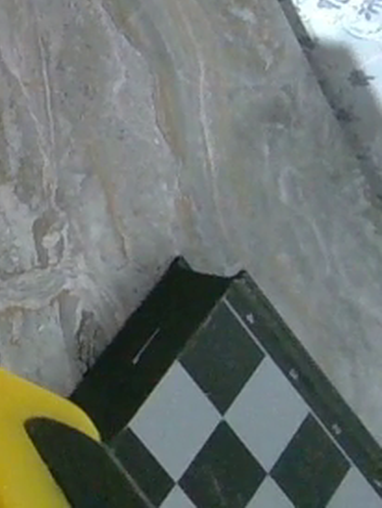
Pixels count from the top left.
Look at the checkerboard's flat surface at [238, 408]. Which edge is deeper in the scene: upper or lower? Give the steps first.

Normal (right, down, forward): (0.71, 0.12, -0.70)
Result: the lower edge

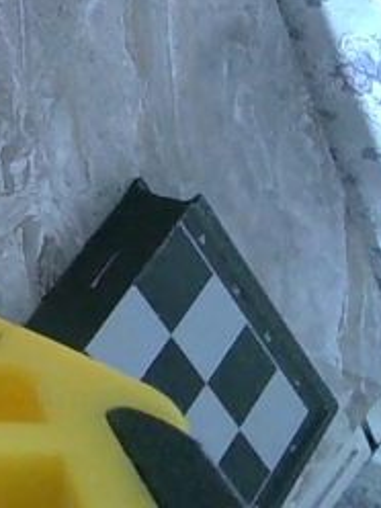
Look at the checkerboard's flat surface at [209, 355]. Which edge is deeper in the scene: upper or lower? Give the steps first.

Normal (right, down, forward): (0.75, 0.24, -0.62)
Result: the lower edge

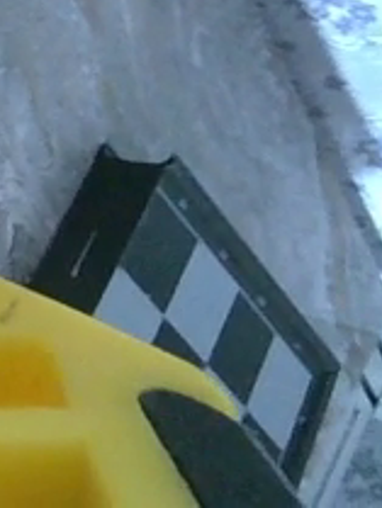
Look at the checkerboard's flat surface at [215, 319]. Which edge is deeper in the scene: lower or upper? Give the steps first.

Normal (right, down, forward): (0.80, 0.16, -0.58)
Result: the lower edge

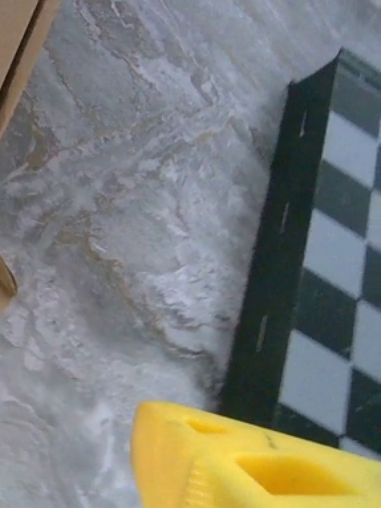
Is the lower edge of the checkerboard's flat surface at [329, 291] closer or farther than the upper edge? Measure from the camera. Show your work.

Normal (right, down, forward): (0.63, -0.27, -0.73)
Result: closer

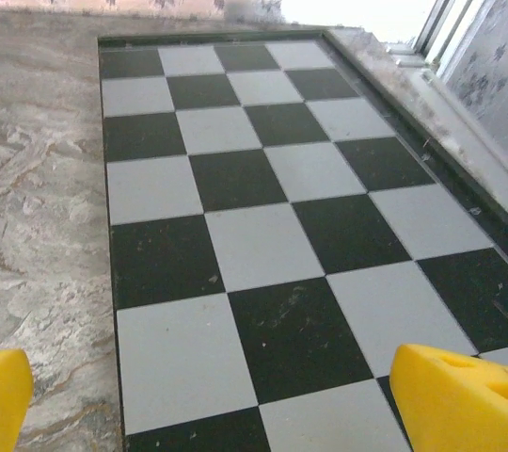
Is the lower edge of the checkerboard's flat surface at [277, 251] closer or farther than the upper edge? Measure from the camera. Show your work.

Normal (right, down, forward): (0.15, -0.64, -0.75)
Result: closer

